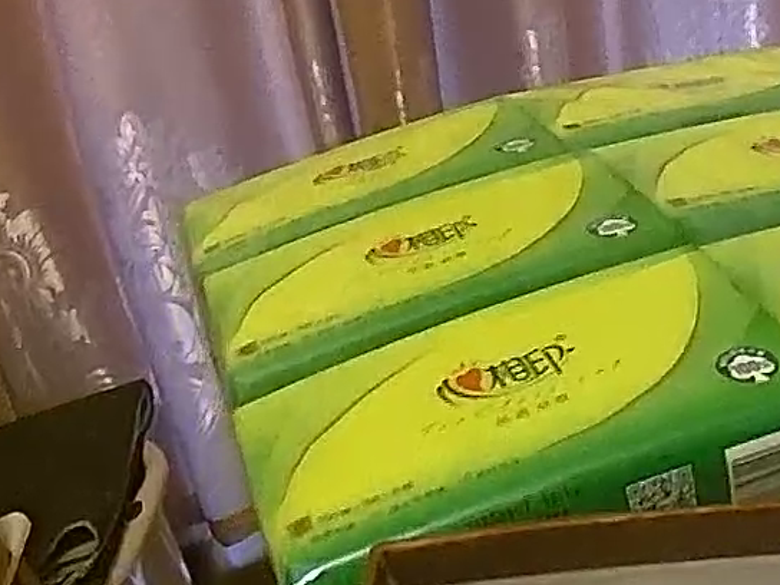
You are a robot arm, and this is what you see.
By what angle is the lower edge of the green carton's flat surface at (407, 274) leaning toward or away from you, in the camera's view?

Toward by 62 degrees.

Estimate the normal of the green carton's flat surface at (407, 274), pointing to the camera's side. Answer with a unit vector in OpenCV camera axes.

(-0.22, -0.85, -0.47)

